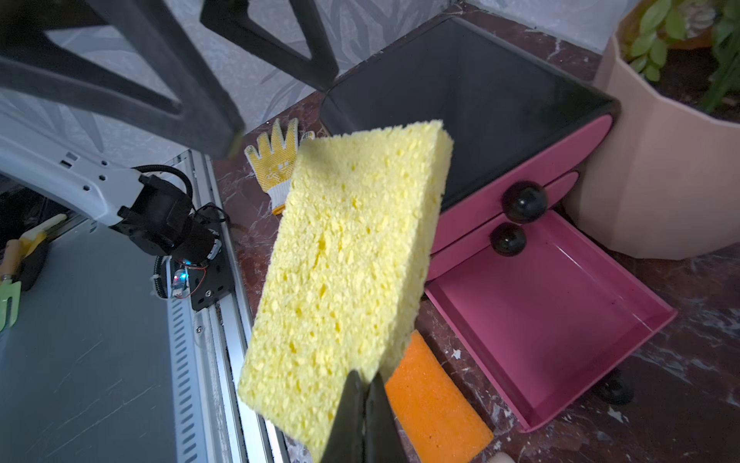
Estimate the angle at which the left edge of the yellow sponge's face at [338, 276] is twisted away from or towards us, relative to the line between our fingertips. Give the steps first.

Normal (right, down, forward): [-0.54, -0.25, -0.81]
Line between the fingertips: [1.00, 0.01, 0.03]
Result: away from us by 34 deg

